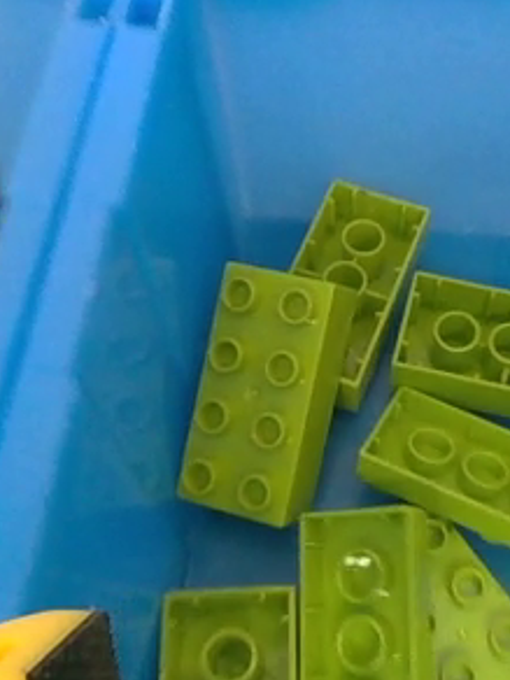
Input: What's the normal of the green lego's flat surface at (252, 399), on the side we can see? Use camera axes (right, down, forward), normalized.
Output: x=-0.39, y=-0.05, z=-0.92
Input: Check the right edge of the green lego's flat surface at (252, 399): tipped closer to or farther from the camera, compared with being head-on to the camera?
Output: Closer to the camera
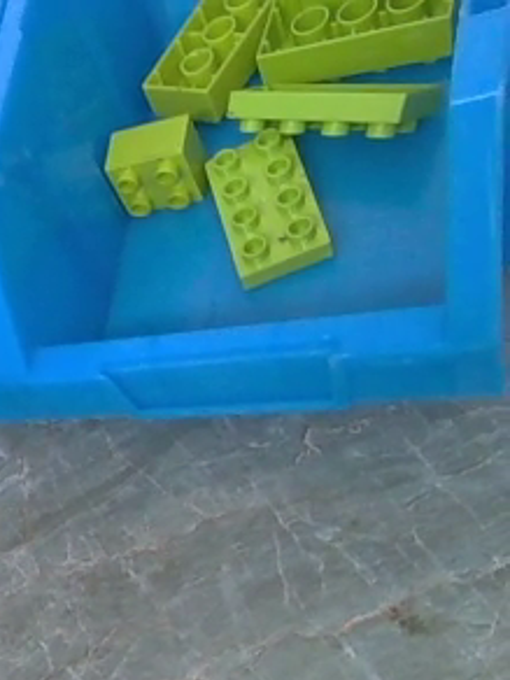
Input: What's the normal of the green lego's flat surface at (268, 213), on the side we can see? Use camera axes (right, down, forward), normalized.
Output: x=-0.24, y=-0.48, z=-0.84
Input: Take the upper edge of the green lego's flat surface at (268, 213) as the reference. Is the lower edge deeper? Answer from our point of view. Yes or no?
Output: No
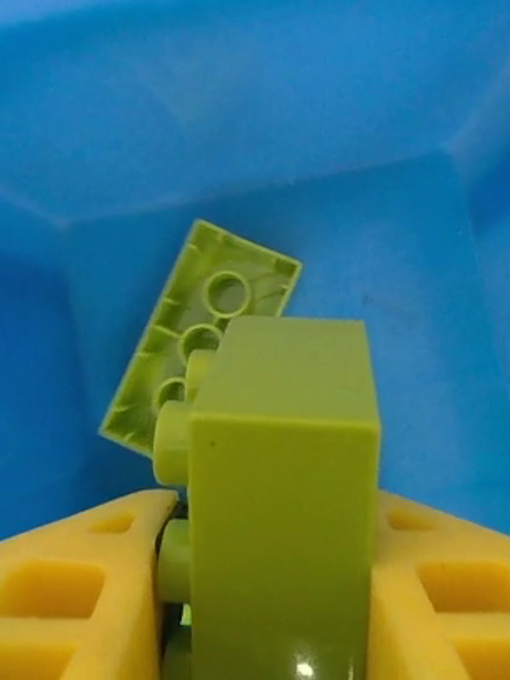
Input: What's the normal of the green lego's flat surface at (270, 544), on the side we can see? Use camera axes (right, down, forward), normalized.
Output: x=-0.12, y=0.32, z=-0.94
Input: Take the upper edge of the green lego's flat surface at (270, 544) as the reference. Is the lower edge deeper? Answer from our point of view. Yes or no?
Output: Yes
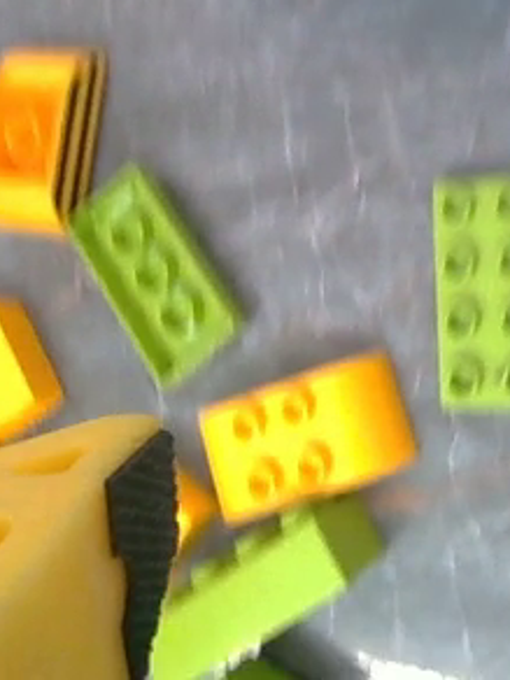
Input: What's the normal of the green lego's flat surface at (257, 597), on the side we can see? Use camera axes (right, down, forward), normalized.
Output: x=-0.47, y=0.01, z=-0.88
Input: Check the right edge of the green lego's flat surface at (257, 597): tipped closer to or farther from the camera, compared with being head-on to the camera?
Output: Closer to the camera
